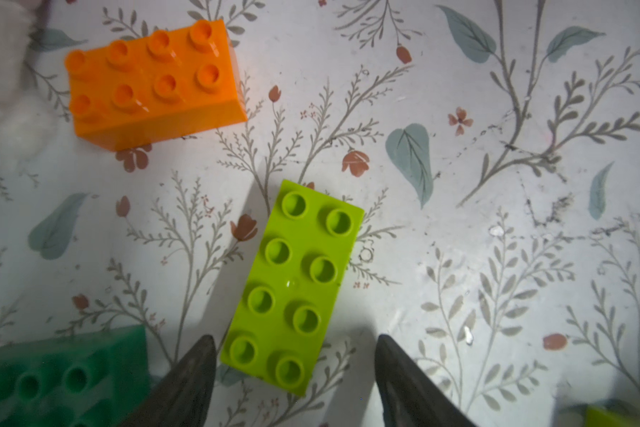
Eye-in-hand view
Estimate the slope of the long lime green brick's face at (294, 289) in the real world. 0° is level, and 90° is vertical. 4 degrees
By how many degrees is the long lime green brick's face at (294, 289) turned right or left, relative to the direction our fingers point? Left by 2 degrees
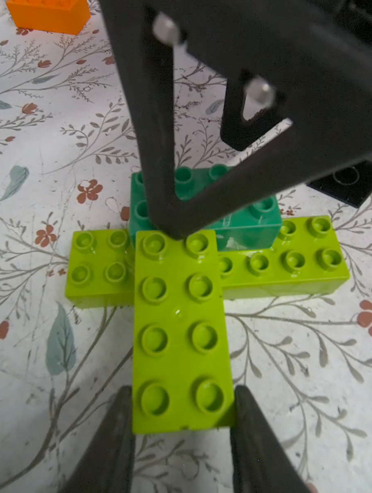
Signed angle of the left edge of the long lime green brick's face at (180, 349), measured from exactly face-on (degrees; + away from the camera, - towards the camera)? 0
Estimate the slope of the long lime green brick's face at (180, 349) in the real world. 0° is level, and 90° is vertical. 3 degrees
